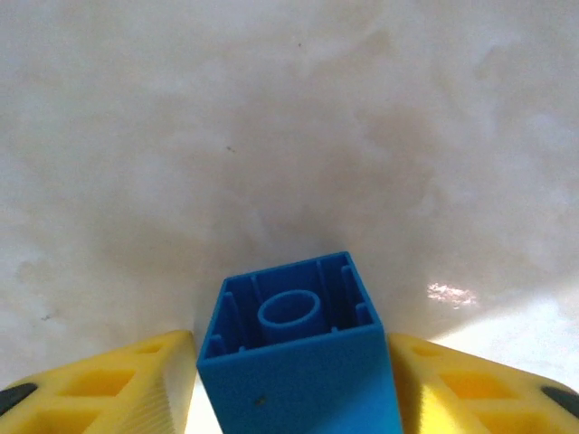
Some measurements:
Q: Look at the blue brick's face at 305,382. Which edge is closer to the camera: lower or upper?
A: the upper edge
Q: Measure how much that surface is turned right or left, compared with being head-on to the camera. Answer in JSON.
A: {"direction": "right", "degrees": 4}
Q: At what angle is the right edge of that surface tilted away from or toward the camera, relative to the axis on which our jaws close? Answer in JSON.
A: {"direction": "none", "degrees": 0}
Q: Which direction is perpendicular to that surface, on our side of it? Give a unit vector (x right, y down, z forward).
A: (0.02, 0.24, -0.97)
